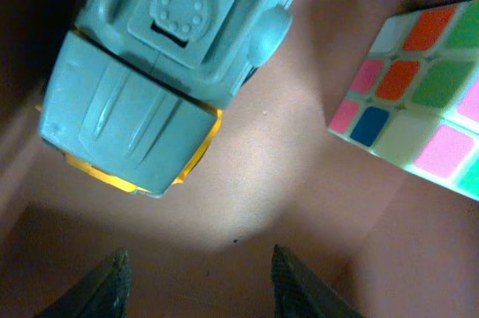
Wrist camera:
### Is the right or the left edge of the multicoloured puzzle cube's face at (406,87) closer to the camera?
the right edge

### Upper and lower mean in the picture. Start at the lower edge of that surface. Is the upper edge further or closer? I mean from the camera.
further

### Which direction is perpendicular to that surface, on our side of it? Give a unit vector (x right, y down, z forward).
[-0.90, -0.32, -0.28]

